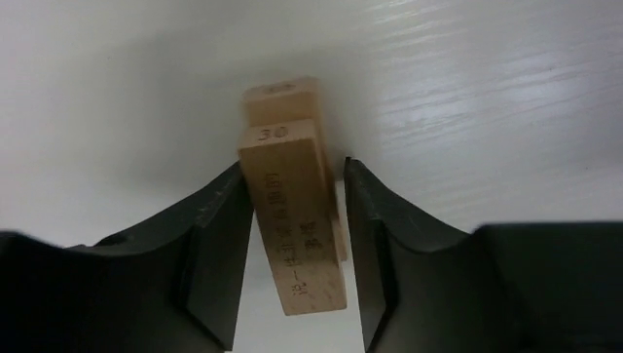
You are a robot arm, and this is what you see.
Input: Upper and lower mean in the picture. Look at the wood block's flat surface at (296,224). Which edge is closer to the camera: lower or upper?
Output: Upper.
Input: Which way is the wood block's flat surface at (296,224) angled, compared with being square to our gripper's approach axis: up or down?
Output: Up.
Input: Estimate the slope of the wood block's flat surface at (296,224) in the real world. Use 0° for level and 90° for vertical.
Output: 2 degrees.
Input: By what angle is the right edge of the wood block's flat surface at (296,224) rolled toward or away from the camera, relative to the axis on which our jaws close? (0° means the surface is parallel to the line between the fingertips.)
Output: 2 degrees toward.
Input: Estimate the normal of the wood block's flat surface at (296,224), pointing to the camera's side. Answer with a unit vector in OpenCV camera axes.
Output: [-0.03, 0.57, -0.82]
